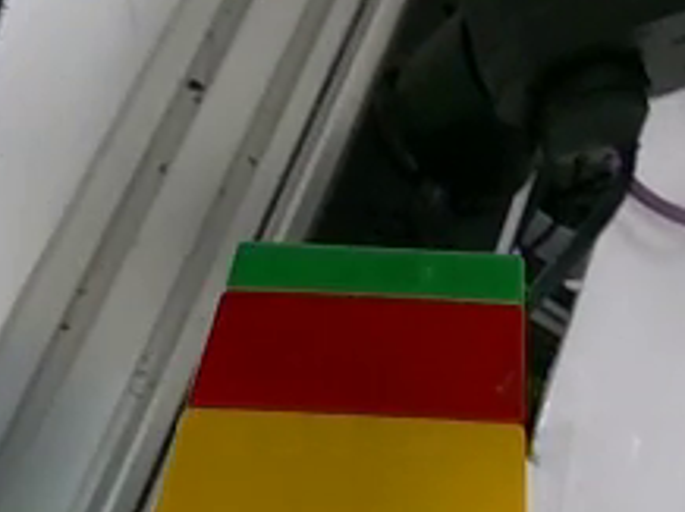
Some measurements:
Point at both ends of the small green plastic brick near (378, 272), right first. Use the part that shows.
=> (524, 281) and (231, 264)
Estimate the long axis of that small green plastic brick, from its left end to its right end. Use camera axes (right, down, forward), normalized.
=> x=1.00, y=0.05, z=-0.08
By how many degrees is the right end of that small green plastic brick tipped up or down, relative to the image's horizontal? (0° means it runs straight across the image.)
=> 3 deg down
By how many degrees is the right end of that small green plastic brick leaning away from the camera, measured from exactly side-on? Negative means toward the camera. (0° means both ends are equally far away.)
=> -3
